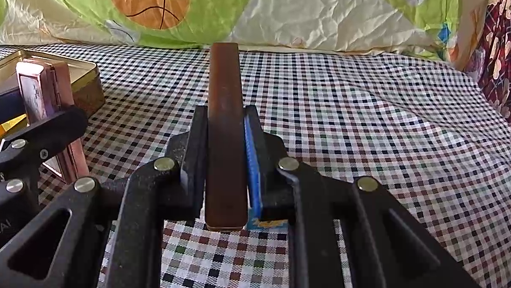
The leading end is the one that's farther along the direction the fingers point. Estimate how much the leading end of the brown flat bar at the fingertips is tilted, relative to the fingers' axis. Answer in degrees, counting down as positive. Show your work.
Ends: upper (225, 42); lower (228, 231)
Axis, lower to upper (right, down, forward): x=-0.08, y=-0.88, z=0.47
Fingers: x=-0.11, y=-0.59, z=0.80
Result: -25
